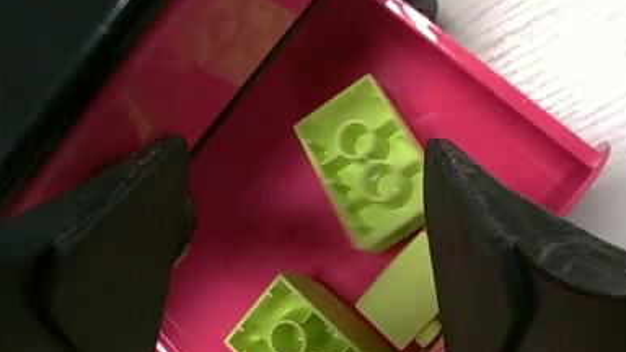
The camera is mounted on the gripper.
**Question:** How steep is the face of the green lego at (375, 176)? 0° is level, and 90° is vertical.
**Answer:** 4 deg.

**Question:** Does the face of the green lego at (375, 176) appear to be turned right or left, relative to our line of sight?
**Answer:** Left.

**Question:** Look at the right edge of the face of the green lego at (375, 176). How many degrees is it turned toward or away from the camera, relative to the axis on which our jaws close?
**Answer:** 20 deg toward the camera.

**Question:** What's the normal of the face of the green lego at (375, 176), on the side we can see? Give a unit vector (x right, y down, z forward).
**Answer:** x=-0.37, y=-0.06, z=-0.93

